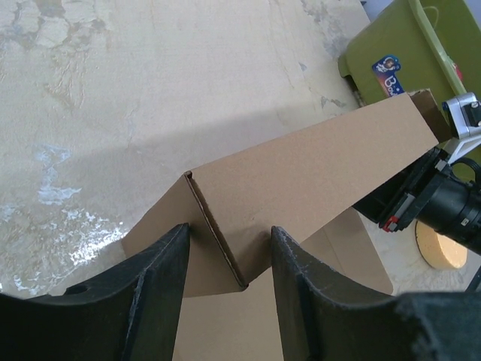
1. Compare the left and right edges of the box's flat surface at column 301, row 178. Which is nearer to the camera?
the left edge
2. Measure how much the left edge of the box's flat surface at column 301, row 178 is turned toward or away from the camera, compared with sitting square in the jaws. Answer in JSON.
{"direction": "toward", "degrees": 27}
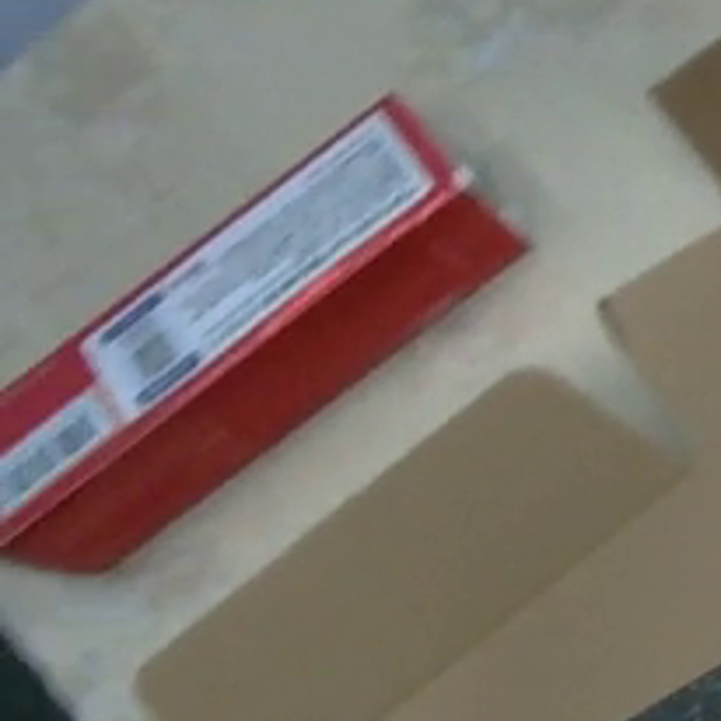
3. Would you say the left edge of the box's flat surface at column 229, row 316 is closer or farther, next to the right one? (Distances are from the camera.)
farther
